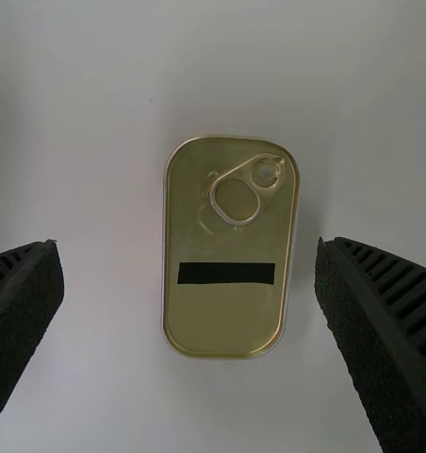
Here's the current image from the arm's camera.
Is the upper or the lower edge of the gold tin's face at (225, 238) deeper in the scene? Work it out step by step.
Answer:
Normal (right, down, forward): x=0.08, y=0.28, z=-0.96
Result: lower
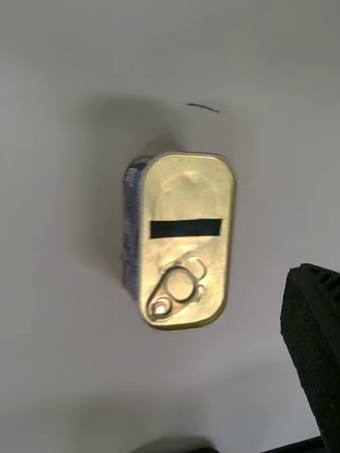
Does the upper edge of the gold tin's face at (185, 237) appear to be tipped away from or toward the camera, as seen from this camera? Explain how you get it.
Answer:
Normal (right, down, forward): x=0.36, y=0.17, z=-0.92
Result: toward
